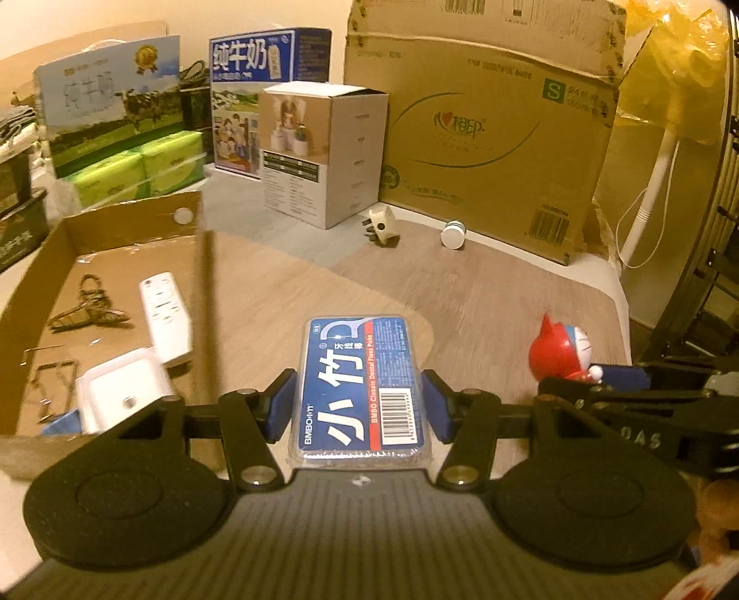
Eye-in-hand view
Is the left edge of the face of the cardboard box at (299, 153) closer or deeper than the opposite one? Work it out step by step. Normal (right, down, forward): [-0.54, 0.50, -0.67]
Result: deeper
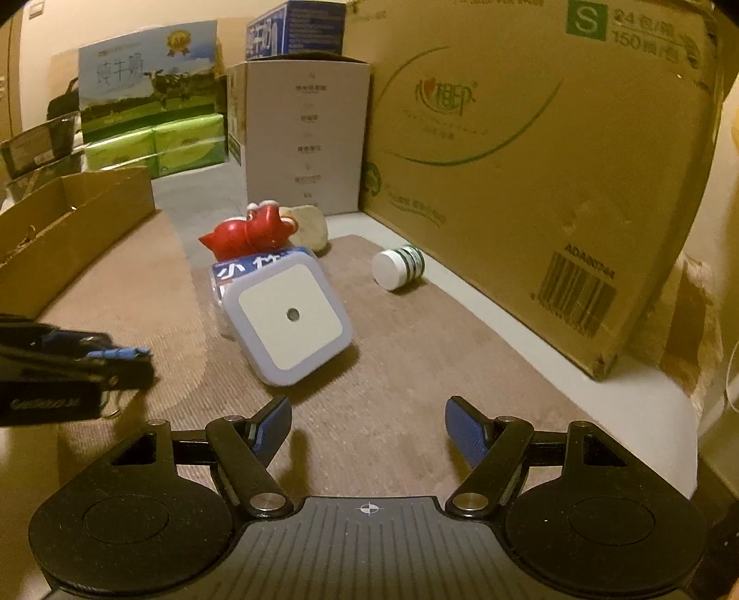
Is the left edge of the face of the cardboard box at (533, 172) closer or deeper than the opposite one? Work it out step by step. Normal (right, down, forward): [-0.83, 0.28, -0.49]
Result: deeper
